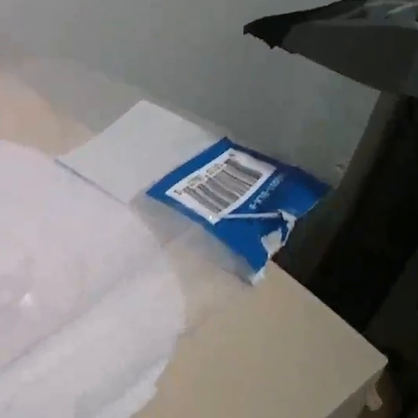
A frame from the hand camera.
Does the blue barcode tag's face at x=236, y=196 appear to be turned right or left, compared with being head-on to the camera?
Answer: Right.
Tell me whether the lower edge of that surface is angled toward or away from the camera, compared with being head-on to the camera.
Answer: Toward the camera.
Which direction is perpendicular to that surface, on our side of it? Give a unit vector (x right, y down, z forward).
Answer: [0.17, -0.80, -0.57]
